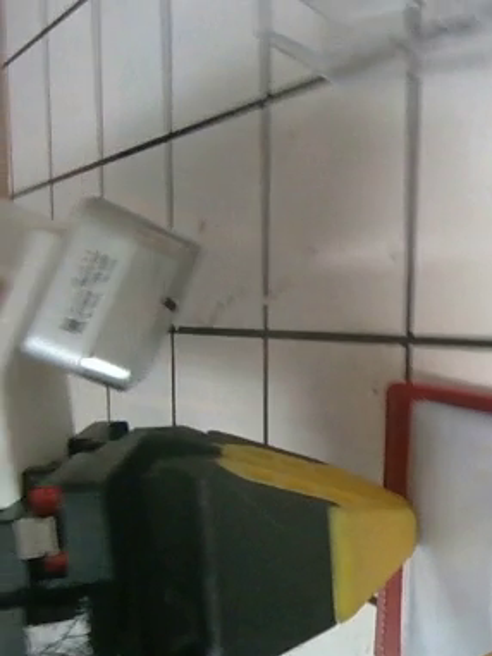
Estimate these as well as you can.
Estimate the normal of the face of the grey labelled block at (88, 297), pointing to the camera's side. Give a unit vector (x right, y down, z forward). [-0.17, -0.07, -0.98]
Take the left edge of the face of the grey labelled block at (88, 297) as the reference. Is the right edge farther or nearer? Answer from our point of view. nearer
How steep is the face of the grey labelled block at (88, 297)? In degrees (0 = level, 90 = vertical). 54 degrees
